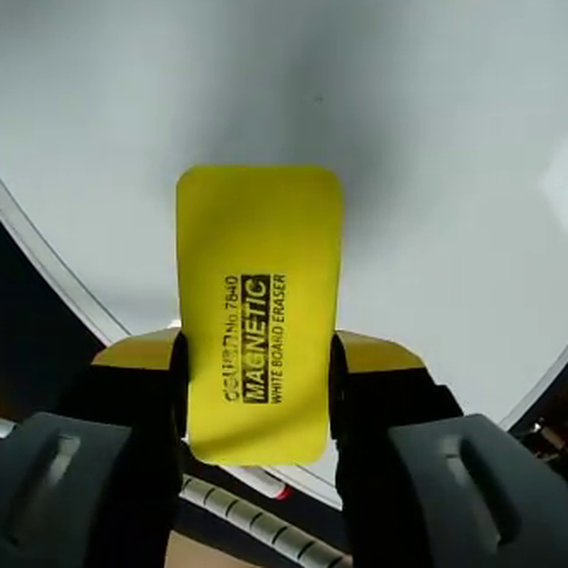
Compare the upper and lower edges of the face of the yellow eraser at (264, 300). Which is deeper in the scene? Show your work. Normal (right, down, forward): (0.07, 0.21, -0.98)
Result: The lower edge
